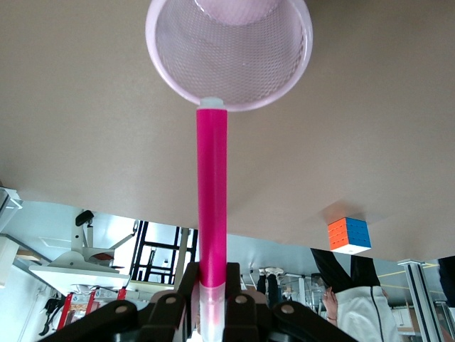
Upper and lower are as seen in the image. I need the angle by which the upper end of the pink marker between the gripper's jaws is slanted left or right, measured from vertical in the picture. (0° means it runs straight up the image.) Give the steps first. Ends: upper [211, 97]; lower [213, 341]
Result: 0°
